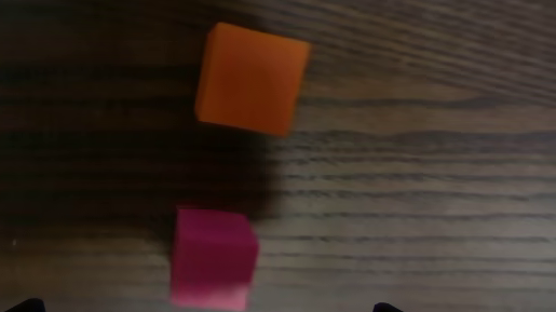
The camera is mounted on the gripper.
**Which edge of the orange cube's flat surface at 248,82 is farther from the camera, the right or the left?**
Right

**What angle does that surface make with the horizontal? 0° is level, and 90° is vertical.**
1 deg

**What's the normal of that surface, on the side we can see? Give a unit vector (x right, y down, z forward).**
x=0.29, y=0.23, z=-0.93

